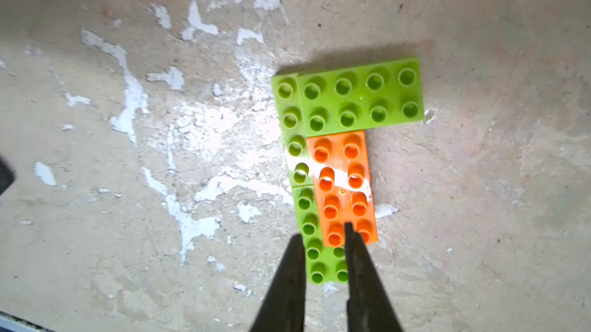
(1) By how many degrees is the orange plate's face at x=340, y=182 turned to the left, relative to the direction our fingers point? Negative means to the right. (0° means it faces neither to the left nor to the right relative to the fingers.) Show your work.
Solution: Normal (right, down, forward): [-0.16, 0.45, -0.88]
Fingers: [0.08, -0.66, 0.75]
Result: 4
